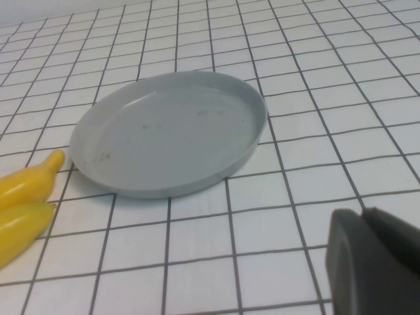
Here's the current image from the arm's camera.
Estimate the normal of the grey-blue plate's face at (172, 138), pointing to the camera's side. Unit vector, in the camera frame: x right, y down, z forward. x=-0.14, y=-0.75, z=-0.64
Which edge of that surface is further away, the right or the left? Left
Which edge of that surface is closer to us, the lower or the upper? Lower
